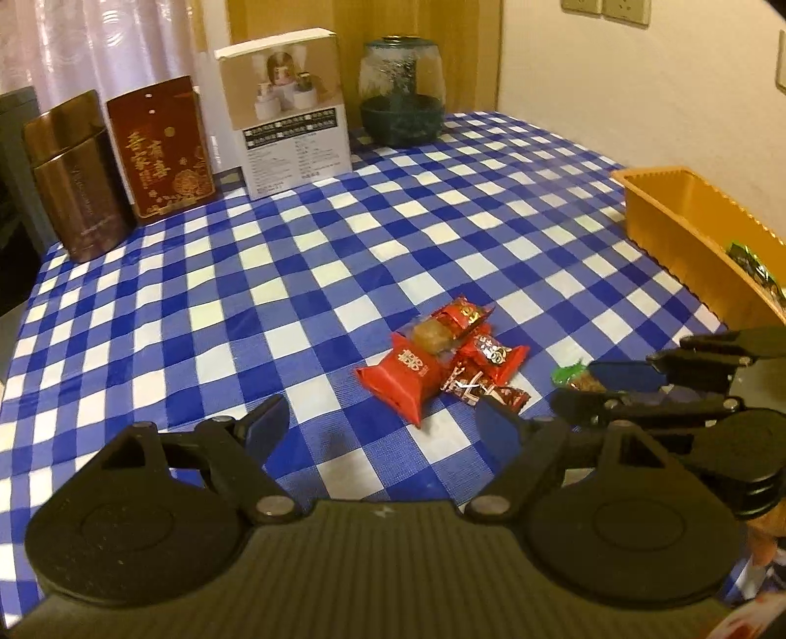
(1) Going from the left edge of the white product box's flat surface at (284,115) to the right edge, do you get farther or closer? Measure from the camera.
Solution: farther
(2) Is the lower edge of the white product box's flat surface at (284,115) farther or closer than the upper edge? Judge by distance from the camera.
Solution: farther
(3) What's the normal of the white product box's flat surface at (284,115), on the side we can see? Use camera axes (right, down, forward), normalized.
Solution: (0.42, 0.65, -0.63)
